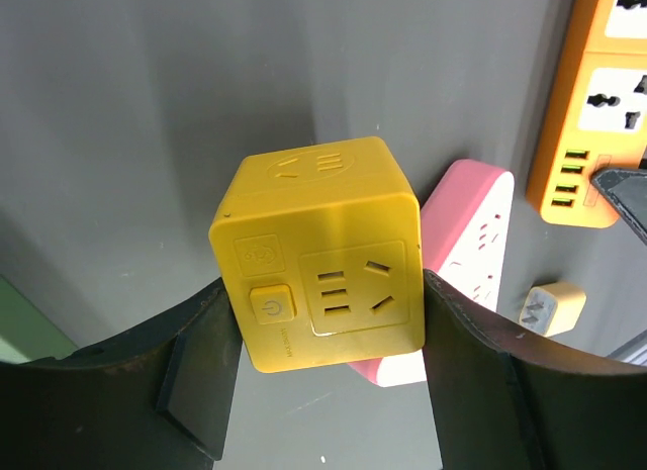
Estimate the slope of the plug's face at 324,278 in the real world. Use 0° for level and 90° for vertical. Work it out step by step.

Normal (right, down, forward): (0.05, 0.42, -0.91)
Up: (0.47, 0.40, -0.79)
Result: 26 degrees

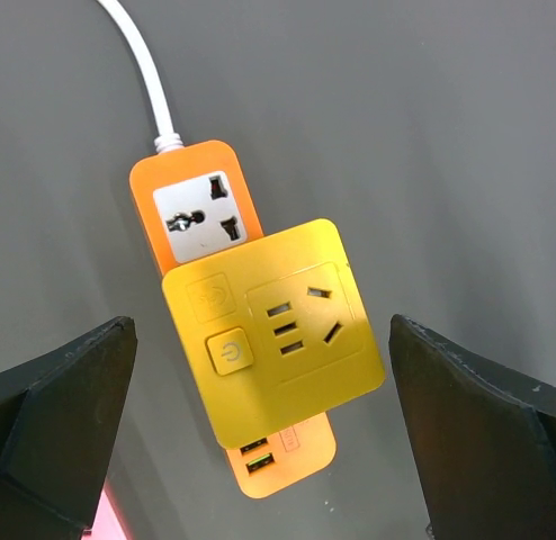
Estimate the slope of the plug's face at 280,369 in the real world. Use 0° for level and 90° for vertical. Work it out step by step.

Normal (right, down, forward): (0.25, -0.02, -0.97)
Up: (0.28, -0.03, -0.96)
Result: 2 degrees

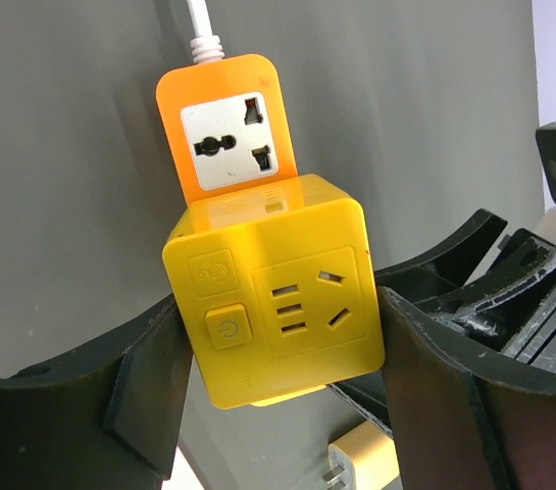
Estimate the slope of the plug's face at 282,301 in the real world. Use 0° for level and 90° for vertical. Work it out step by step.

Normal (right, down, forward): (0.12, 0.29, -0.95)
Up: (0.58, 0.13, -0.81)
Result: 29 degrees

